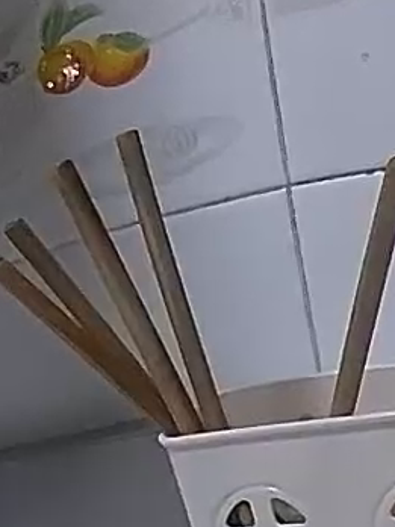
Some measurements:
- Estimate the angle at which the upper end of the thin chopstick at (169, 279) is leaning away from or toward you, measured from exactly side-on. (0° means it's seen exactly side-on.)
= toward me by 12°
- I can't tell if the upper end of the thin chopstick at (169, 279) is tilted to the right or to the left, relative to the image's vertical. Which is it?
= to the left
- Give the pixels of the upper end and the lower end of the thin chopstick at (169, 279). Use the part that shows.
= (126, 129) and (216, 430)
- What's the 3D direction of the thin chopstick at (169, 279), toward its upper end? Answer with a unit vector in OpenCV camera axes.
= [-0.29, -0.94, -0.19]
